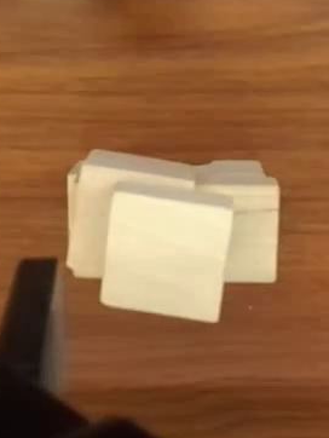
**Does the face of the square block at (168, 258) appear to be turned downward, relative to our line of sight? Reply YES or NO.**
YES

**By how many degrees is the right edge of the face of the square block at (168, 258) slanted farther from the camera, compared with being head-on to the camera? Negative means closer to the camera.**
-3

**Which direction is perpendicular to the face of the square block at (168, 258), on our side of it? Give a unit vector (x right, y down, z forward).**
[-0.05, 0.31, -0.95]

